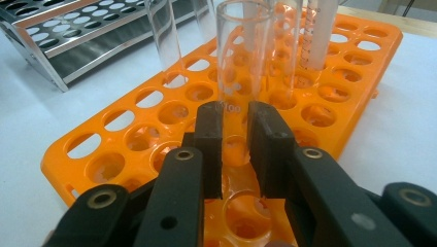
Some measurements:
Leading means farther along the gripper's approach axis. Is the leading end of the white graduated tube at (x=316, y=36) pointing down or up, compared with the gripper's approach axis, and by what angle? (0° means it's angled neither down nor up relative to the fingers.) Down by 62 degrees
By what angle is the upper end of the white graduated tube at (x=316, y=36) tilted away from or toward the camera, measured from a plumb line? 0 degrees
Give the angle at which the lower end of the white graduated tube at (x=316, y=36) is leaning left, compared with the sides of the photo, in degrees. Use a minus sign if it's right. 9
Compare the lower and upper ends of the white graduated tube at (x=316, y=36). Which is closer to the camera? Upper
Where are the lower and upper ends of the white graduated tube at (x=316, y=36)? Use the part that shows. (x=311, y=70) and (x=322, y=0)
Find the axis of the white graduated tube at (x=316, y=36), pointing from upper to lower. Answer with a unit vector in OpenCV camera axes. x=0.15, y=0.69, z=0.71
